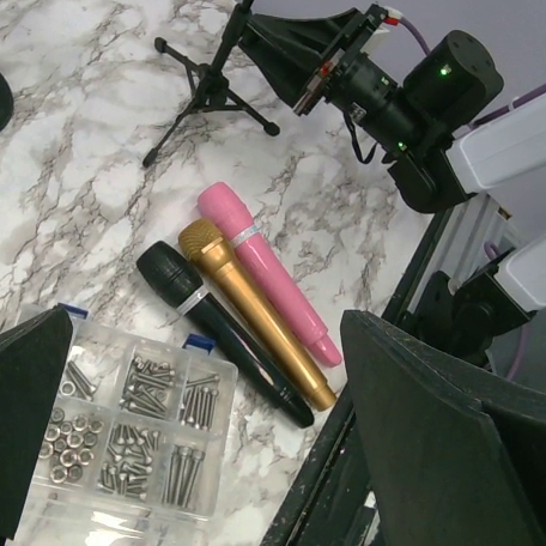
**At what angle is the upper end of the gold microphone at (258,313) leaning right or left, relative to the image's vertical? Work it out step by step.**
Ends: upper (189,225); lower (330,406)
Result: Left by 38°.

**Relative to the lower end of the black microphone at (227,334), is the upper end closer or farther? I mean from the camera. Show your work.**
Ends: upper (147,250); lower (312,423)
Axis, lower to upper (right, down, forward): x=-0.67, y=-0.73, z=-0.15
Result: Closer.

